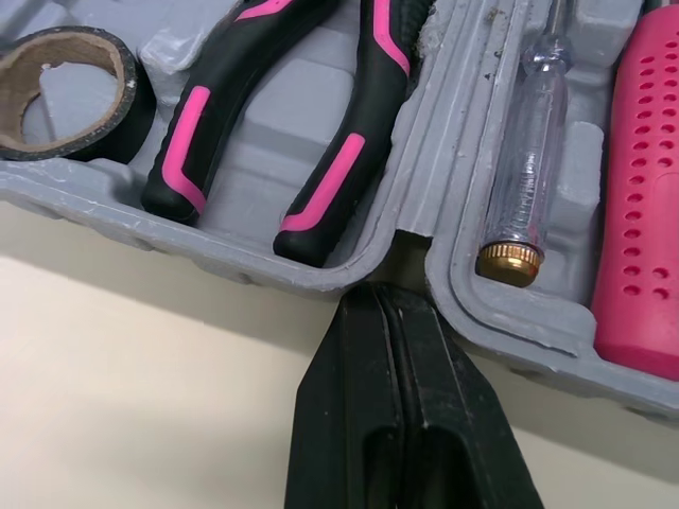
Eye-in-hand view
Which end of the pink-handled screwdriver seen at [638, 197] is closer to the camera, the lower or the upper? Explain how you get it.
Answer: Ends: lower [629, 372]; upper [649, 2]
Axis, upper to lower (right, down, forward): [-0.29, 0.89, -0.34]
Result: Lower.
